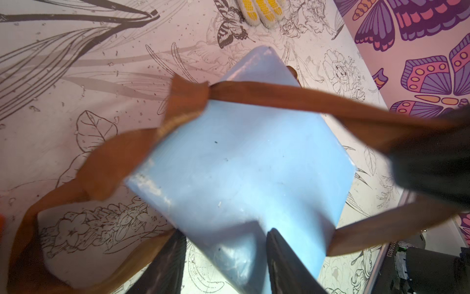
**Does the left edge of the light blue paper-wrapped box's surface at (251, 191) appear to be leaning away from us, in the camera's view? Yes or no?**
No

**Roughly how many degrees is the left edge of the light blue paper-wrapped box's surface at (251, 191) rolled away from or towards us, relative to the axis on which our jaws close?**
26° towards us

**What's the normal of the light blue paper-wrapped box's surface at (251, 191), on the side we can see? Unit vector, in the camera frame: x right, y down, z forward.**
[0.47, -0.19, -0.86]

